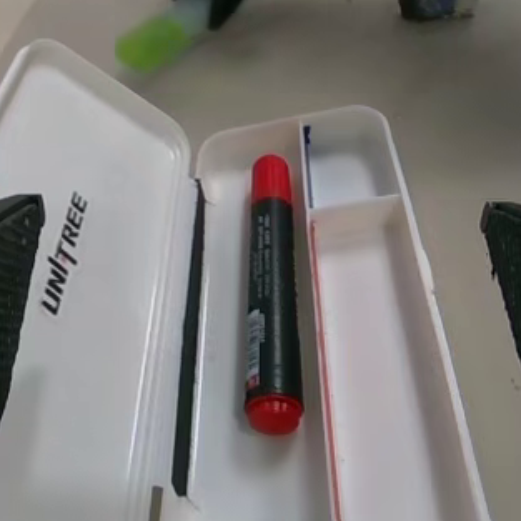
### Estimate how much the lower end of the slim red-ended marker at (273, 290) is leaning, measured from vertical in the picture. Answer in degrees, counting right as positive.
1

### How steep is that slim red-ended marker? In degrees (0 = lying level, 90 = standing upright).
1 deg

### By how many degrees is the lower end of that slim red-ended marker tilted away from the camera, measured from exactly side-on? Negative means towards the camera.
-42

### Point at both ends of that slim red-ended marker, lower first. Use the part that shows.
(275, 433) and (271, 155)

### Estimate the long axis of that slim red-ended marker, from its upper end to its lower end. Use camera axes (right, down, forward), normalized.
x=-0.01, y=0.74, z=-0.67

